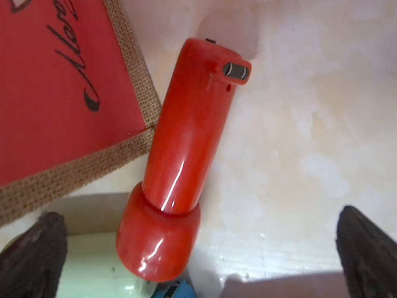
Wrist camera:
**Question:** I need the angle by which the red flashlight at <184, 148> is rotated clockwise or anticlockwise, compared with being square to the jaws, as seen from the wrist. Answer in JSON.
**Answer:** {"direction": "clockwise", "degrees": 20}

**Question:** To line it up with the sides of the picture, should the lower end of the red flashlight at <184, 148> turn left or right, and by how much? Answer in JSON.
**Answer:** {"turn": "right", "degrees": 18}

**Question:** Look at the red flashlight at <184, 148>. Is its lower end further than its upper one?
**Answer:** yes

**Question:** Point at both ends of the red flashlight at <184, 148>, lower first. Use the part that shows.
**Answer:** <143, 278> and <218, 42>

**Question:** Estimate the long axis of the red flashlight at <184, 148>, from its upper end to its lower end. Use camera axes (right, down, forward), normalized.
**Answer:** (-0.32, 0.89, 0.32)

